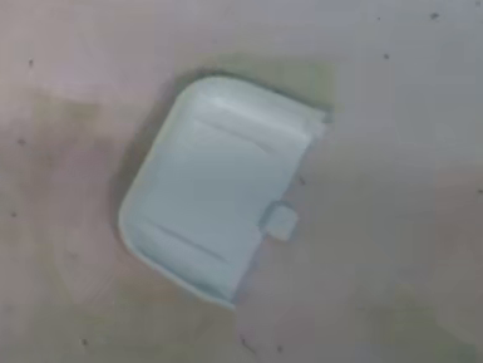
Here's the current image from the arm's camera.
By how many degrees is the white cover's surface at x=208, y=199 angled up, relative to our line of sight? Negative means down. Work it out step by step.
Normal (right, down, forward): [0.23, -0.31, -0.92]
Result: 17

